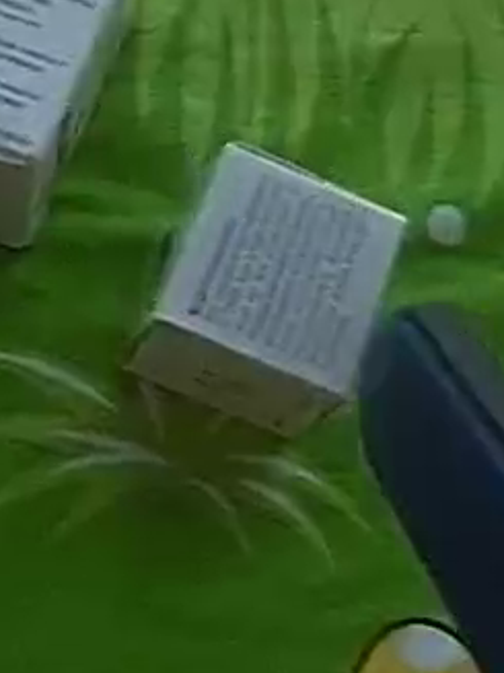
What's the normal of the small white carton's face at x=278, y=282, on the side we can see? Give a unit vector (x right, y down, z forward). x=0.25, y=-0.26, z=-0.93
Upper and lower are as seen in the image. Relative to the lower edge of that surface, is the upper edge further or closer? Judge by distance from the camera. Further.
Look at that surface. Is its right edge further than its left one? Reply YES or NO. YES
